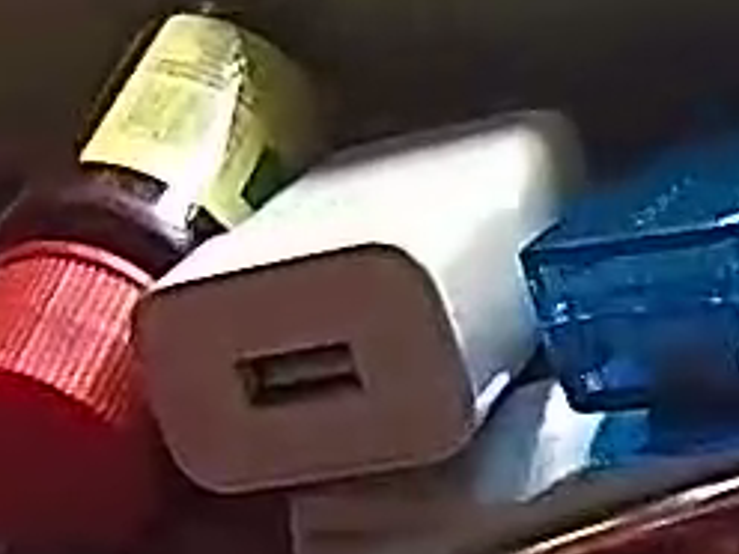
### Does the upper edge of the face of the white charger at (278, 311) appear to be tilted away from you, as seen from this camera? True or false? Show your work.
Normal (right, down, forward): (-0.40, 0.37, -0.84)
Result: False

